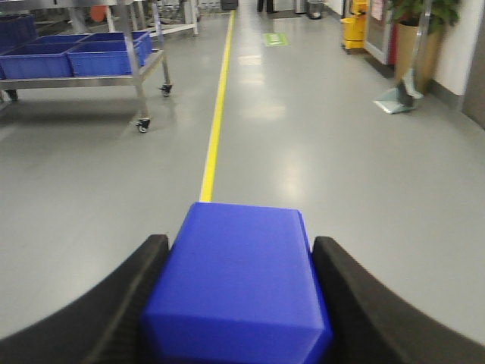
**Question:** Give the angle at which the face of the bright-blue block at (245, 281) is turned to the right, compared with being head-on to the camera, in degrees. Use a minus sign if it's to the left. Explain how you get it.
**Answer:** Normal (right, down, forward): x=0.01, y=-0.91, z=-0.41
Result: 1

